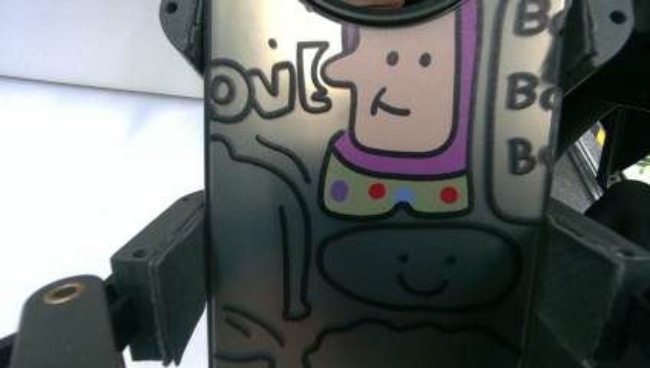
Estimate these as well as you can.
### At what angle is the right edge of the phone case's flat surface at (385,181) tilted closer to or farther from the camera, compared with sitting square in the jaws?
closer by 4°

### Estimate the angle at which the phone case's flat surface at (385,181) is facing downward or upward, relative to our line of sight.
down by 7°

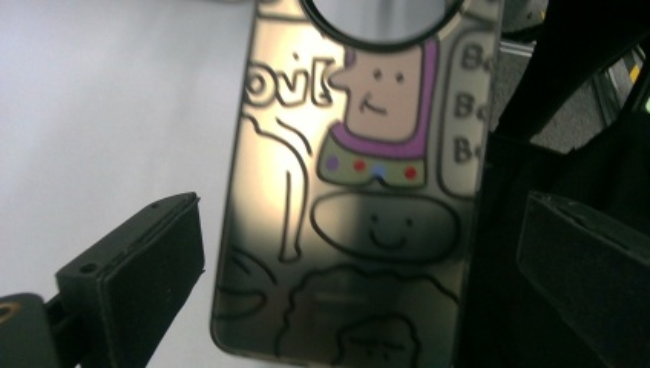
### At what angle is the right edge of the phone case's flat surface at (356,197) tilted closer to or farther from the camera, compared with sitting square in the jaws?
closer by 3°

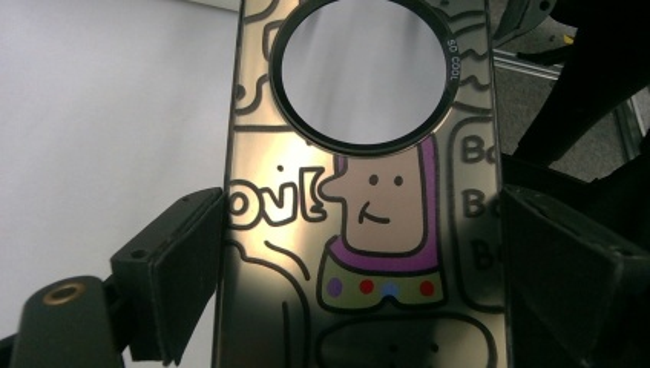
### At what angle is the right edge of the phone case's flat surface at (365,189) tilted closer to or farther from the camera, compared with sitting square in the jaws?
closer by 2°

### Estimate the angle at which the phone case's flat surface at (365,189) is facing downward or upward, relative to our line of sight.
up by 10°

